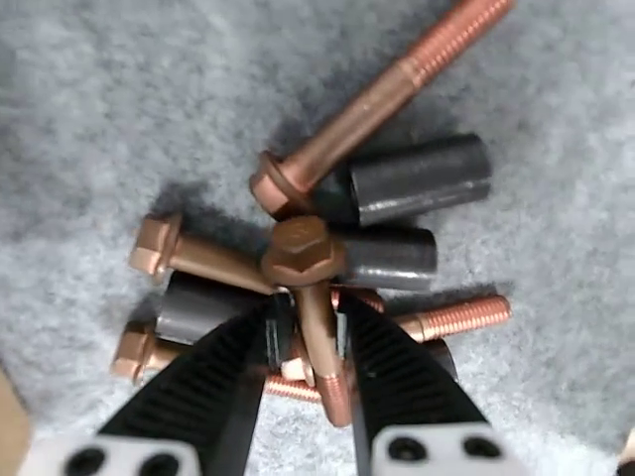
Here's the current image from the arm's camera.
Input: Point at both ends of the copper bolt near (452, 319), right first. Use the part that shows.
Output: (509, 305) and (398, 333)
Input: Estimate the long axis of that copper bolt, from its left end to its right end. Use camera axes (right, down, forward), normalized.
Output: (0.97, -0.22, 0.12)
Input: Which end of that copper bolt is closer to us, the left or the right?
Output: left
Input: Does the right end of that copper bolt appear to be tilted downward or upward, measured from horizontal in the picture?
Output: up
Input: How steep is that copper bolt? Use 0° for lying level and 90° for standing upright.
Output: 7°
